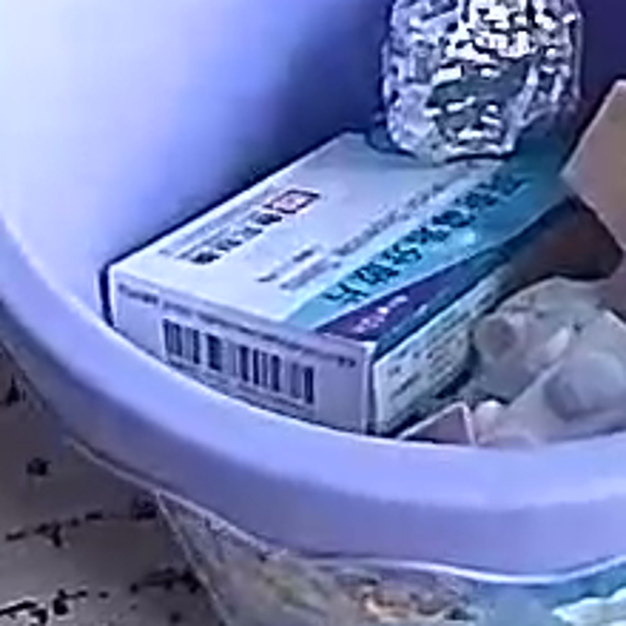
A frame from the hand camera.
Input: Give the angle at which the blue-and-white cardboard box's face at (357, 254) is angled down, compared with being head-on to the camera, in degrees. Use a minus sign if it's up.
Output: -62
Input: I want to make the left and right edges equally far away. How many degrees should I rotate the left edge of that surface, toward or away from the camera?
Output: Turn it 7 degrees toward the camera.
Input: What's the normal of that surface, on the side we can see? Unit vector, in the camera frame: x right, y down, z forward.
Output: (-0.06, -0.86, -0.50)
